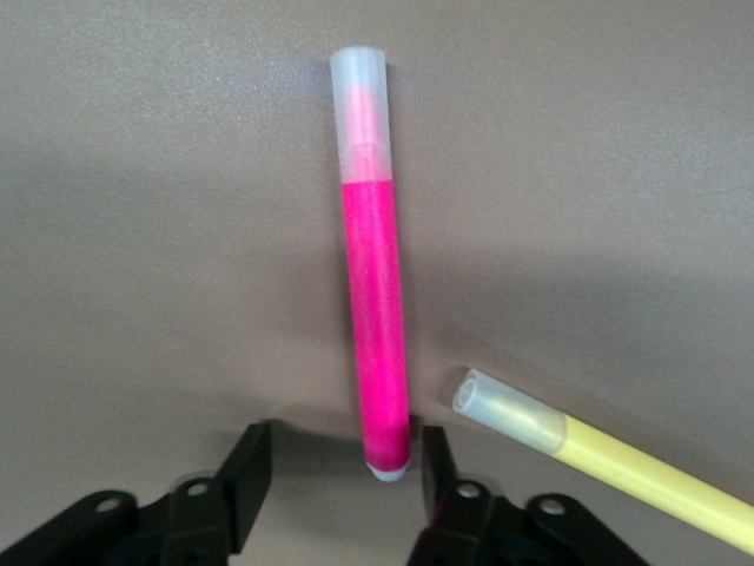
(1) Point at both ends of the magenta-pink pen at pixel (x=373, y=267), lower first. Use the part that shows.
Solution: (x=389, y=480) and (x=357, y=46)
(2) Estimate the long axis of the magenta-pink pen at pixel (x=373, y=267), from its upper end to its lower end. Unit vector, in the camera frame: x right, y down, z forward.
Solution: (0.07, 0.98, 0.17)
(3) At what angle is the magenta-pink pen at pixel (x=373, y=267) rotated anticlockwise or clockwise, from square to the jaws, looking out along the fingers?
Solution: 3° anticlockwise
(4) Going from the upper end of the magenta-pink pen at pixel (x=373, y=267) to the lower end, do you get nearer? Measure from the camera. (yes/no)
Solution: no
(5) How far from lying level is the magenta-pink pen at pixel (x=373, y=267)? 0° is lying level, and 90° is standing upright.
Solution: 2°
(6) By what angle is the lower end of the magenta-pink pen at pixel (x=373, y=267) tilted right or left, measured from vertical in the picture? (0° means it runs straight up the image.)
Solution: 4° right
